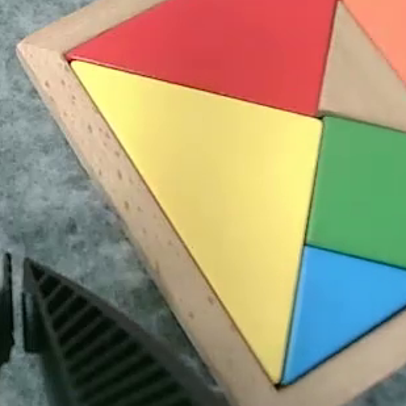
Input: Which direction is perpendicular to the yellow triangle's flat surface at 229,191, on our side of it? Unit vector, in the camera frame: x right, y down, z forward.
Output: (0.20, -0.25, -0.95)
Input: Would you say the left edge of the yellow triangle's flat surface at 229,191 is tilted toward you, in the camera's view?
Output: yes
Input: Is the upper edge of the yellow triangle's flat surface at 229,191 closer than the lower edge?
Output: no
